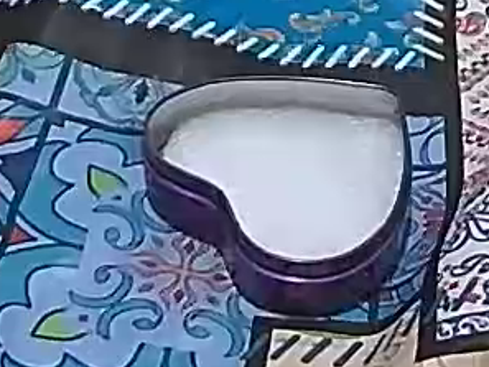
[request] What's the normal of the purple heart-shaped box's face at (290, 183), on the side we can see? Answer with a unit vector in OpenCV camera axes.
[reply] x=-0.08, y=-0.70, z=-0.71
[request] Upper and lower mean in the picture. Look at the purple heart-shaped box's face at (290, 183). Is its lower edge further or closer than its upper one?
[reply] Closer.
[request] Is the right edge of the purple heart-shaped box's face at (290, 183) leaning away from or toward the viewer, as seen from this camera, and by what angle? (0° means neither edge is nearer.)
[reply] Toward the viewer by 5°.
